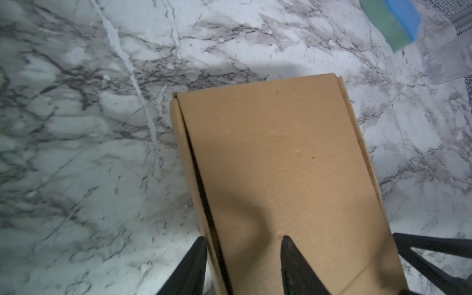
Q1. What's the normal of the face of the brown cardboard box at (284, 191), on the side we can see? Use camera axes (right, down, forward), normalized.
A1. [0.33, -0.19, -0.93]

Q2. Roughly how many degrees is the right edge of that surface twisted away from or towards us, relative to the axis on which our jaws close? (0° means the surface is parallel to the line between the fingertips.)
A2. away by 21°

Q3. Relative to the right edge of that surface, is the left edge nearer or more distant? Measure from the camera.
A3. nearer

